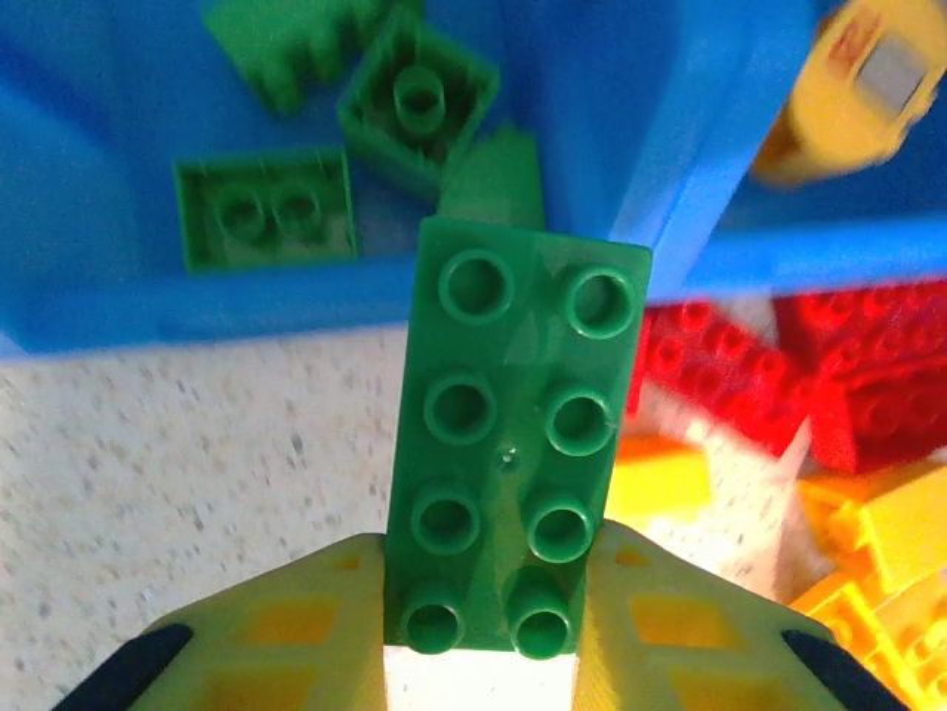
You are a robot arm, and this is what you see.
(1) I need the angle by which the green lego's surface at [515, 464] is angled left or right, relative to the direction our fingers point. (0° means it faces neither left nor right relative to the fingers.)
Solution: right by 4°
